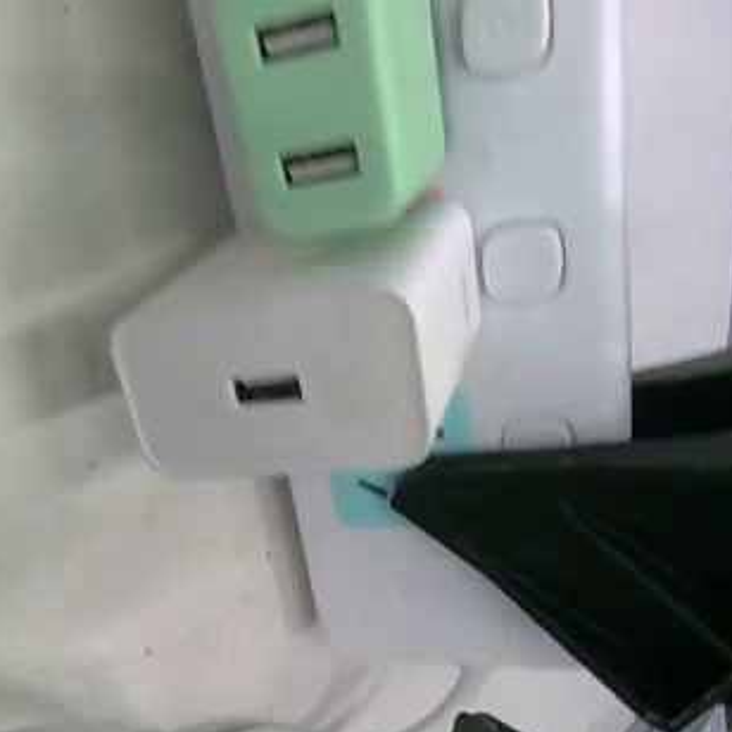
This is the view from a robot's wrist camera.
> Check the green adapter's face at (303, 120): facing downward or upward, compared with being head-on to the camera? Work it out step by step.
Normal (right, down, forward): [-0.16, 0.36, -0.92]
Result: Downward.
